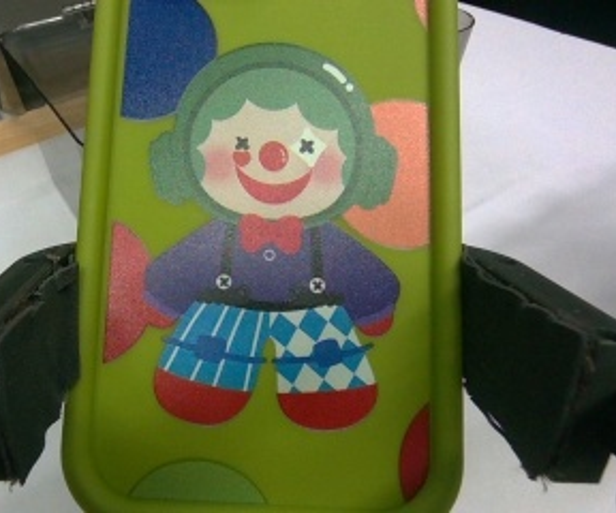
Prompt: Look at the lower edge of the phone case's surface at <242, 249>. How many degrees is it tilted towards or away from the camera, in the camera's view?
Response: Towards the camera by 4 deg

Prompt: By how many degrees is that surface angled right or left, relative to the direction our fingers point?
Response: Left by 5 deg

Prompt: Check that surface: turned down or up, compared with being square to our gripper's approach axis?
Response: Up

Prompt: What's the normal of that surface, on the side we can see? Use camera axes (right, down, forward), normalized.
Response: (0.11, -0.05, -0.99)

